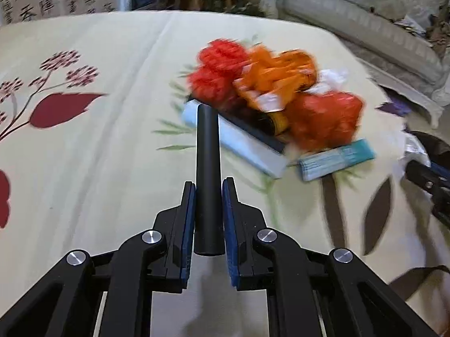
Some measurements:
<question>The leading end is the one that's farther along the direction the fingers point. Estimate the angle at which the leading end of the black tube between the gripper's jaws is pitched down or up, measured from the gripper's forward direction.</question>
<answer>35° up</answer>
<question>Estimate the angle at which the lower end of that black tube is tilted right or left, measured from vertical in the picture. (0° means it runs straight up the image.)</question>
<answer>1° right</answer>
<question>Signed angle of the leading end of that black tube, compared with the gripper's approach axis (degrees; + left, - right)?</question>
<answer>1</answer>
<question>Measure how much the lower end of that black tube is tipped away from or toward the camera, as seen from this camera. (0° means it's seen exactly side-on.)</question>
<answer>30° toward</answer>
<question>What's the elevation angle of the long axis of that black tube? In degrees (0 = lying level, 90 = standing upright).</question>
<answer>5°</answer>
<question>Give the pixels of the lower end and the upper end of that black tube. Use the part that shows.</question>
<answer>(209, 255) and (207, 104)</answer>
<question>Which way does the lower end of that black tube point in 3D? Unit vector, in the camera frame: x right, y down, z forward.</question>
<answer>[0.05, 0.87, -0.50]</answer>
